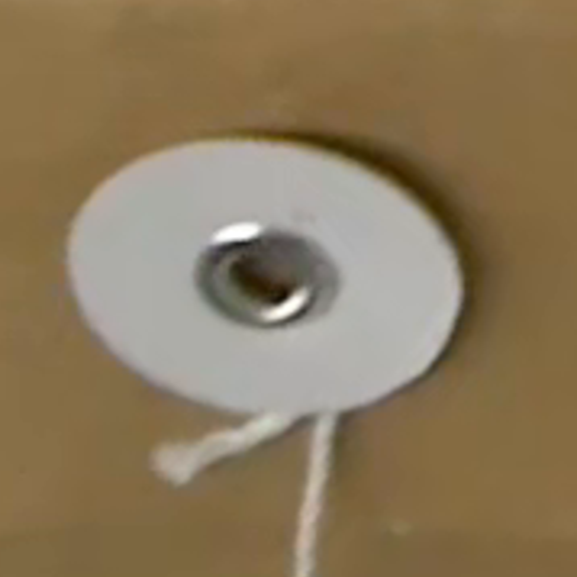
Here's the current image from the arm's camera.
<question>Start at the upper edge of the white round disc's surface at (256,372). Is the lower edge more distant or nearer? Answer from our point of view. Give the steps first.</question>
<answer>Normal (right, down, forward): [-0.33, 0.68, -0.65]
Result: more distant</answer>
